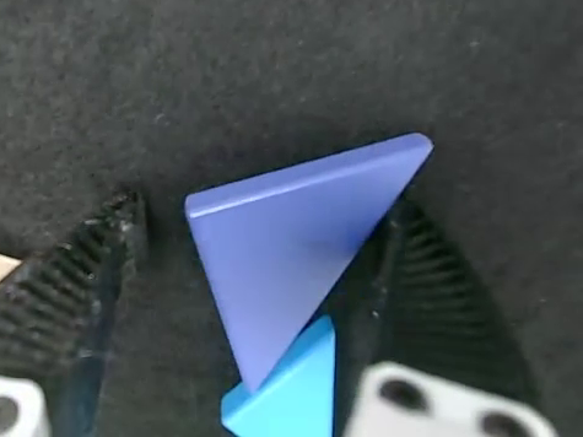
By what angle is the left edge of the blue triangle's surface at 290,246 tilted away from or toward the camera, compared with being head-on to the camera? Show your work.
Normal (right, down, forward): (0.24, 0.49, -0.84)
Result: toward the camera by 16 degrees
